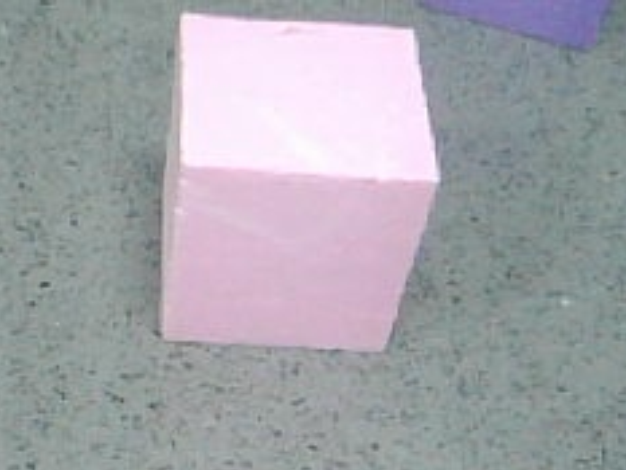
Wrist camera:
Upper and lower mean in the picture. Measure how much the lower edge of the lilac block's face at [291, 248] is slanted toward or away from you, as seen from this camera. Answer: away by 43°
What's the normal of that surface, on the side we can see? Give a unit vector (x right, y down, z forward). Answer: (0.05, 0.67, -0.74)
